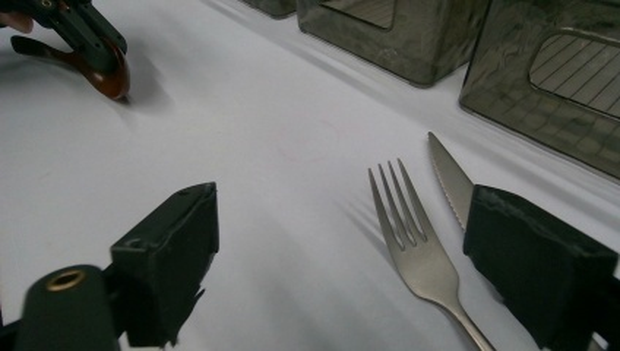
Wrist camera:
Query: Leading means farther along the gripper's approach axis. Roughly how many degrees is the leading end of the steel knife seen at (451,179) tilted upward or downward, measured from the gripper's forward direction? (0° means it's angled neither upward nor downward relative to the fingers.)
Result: up by 31°
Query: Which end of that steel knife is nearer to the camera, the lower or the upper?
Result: lower
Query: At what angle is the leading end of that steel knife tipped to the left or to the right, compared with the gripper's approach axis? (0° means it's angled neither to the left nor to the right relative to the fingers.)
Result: left by 2°
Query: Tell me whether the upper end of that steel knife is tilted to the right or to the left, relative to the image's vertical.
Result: left
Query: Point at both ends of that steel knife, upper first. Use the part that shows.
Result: (430,131) and (472,229)
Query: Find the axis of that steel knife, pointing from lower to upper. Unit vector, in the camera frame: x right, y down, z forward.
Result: (-0.03, -0.75, 0.66)
